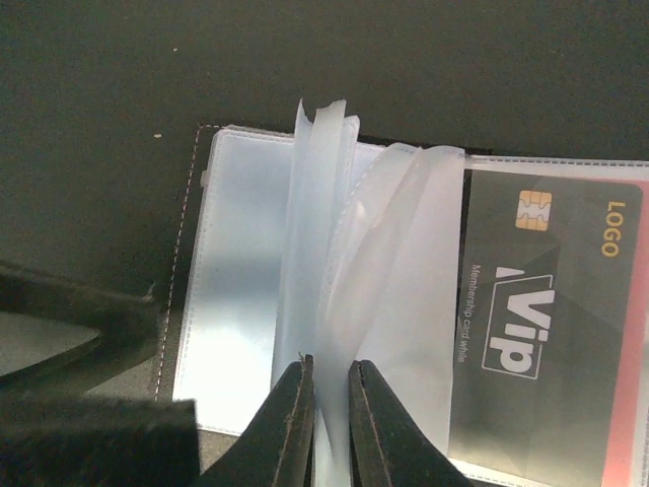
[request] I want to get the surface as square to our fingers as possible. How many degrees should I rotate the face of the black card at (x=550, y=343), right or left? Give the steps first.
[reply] Normal (right, down, forward): [-0.16, -0.06, -0.99]
Fingers: [0.01, -0.43, 0.90]
Result: turn it right by 9 deg
